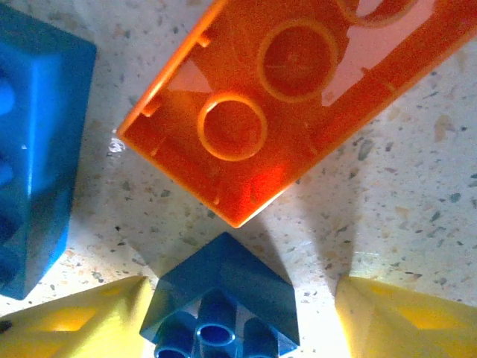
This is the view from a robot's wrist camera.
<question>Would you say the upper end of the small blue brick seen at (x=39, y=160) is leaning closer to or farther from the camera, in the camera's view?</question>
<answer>Closer</answer>
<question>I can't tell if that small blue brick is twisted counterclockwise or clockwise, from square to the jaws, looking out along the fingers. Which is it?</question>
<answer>CW</answer>
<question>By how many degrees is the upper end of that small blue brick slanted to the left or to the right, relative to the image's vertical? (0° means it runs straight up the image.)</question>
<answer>5 deg right</answer>
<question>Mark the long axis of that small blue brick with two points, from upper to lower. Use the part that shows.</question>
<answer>(x=53, y=22) and (x=26, y=298)</answer>
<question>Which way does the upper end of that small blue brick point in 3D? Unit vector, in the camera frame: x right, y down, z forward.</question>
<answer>[0.40, -0.79, -0.46]</answer>
